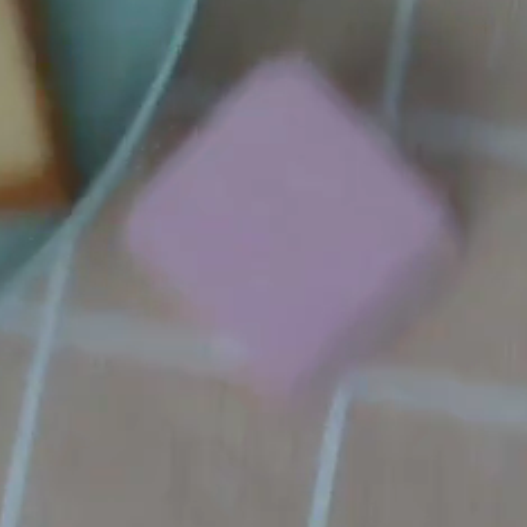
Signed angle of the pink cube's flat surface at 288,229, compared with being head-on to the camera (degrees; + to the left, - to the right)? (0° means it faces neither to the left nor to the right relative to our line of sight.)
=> 8
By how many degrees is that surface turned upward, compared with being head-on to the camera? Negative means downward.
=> 11
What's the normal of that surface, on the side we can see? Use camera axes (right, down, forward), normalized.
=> [-0.15, -0.17, -0.97]
